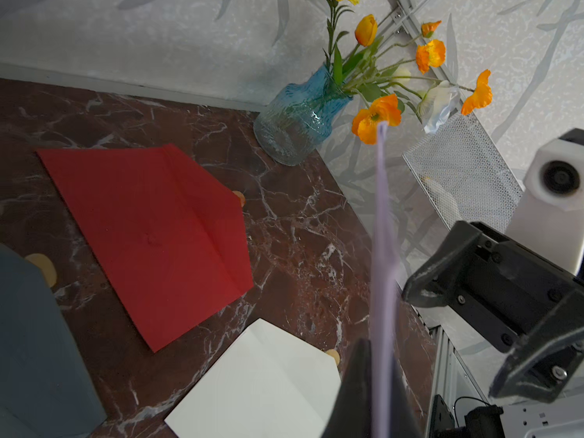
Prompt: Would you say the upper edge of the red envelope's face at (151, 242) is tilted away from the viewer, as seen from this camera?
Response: Yes.

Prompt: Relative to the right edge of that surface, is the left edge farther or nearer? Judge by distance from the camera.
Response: Nearer.

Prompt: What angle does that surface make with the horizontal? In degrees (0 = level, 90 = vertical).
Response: 0 deg.

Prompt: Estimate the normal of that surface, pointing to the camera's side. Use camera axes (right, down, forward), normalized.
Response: (0.62, -0.48, -0.62)

